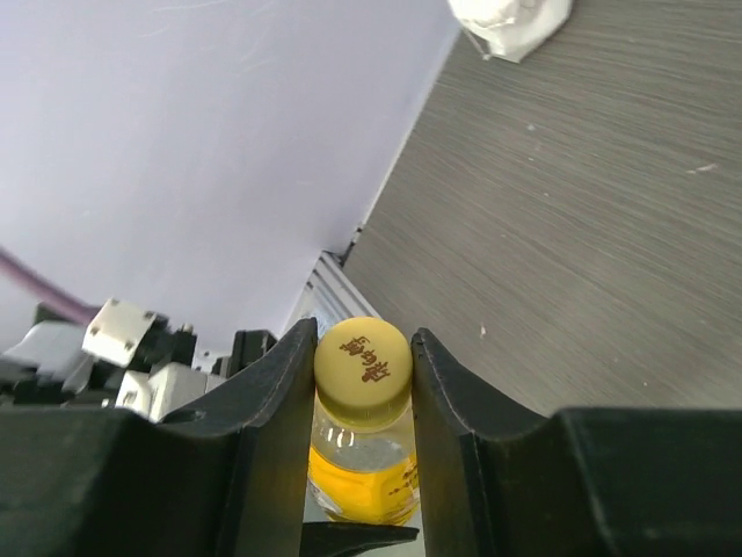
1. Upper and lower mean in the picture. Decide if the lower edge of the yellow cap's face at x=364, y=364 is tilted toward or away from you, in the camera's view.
Toward.
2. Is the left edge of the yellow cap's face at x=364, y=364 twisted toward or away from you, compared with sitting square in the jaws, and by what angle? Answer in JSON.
{"direction": "toward", "degrees": 1}
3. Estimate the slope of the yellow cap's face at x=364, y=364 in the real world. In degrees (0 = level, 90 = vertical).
52 degrees.
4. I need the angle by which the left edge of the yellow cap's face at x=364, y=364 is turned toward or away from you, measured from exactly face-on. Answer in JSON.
{"direction": "toward", "degrees": 1}
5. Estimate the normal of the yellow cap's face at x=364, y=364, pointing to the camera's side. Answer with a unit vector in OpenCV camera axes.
x=0.02, y=-0.52, z=-0.85
